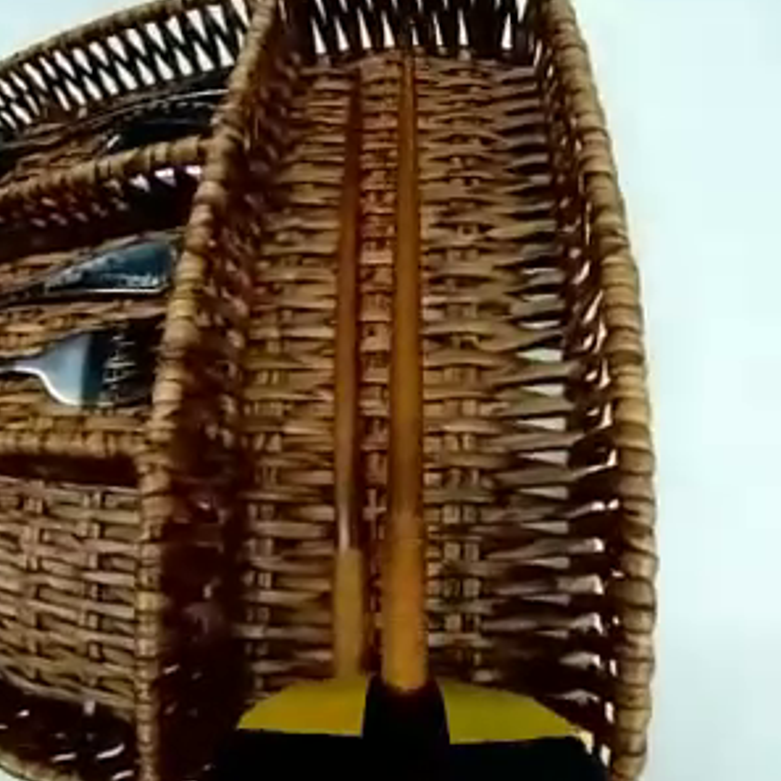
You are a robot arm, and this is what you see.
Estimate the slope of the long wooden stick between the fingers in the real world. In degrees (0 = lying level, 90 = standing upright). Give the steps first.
Ends: upper x=408, y=56; lower x=403, y=692
Axis, lower to upper (right, down, forward): [0.02, -0.90, 0.44]
Up: [-0.10, -0.29, -0.95]
Result: 9°
